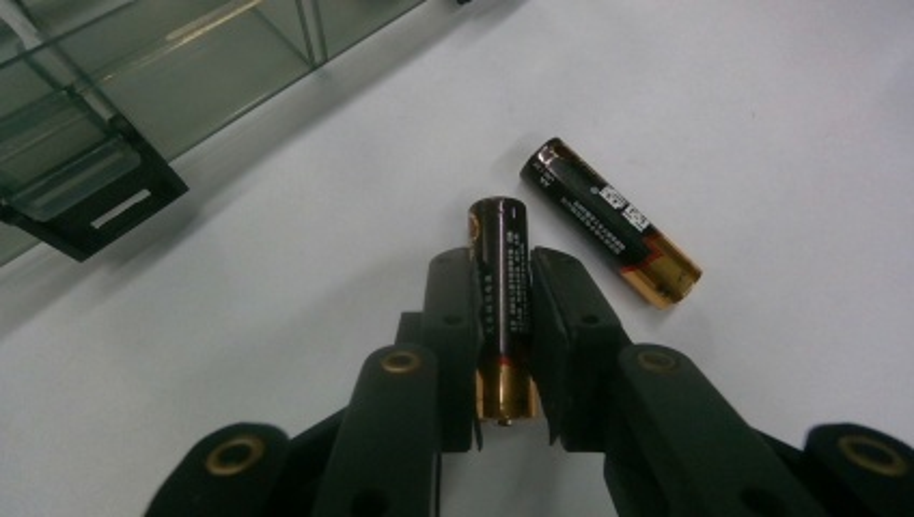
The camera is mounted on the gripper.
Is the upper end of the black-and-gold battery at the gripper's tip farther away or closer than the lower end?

farther away

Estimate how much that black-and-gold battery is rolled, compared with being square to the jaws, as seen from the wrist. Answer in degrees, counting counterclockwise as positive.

1

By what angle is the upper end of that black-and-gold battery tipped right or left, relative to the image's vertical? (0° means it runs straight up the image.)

left by 2°

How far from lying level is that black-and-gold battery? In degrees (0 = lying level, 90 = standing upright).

3°

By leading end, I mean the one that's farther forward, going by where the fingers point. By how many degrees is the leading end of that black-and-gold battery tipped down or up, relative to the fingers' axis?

up by 58°

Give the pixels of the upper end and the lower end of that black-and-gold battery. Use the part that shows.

<498, 198> and <507, 423>

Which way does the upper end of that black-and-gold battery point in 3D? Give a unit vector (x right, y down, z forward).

(-0.02, -0.97, 0.24)

